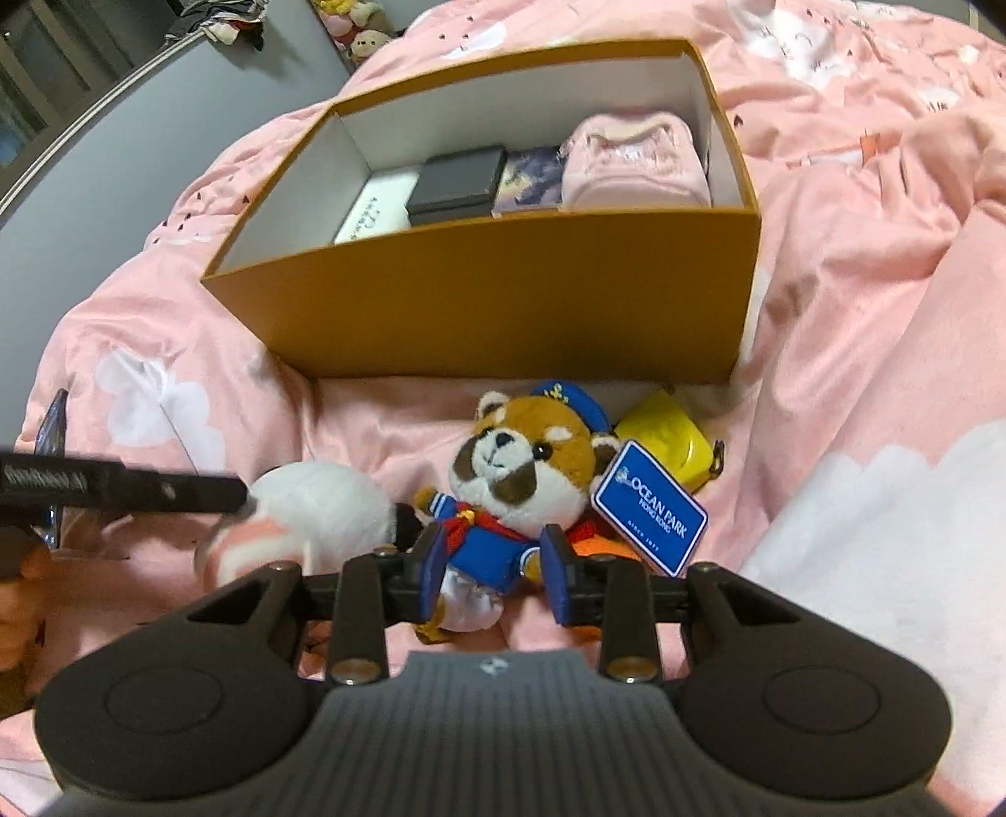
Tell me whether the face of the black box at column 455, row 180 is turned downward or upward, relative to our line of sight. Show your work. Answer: Normal (right, down, forward): (-0.29, -0.44, -0.85)
Result: upward
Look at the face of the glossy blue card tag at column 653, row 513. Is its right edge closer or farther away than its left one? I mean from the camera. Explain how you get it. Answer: Normal (right, down, forward): (0.38, -0.28, -0.88)
Result: farther away
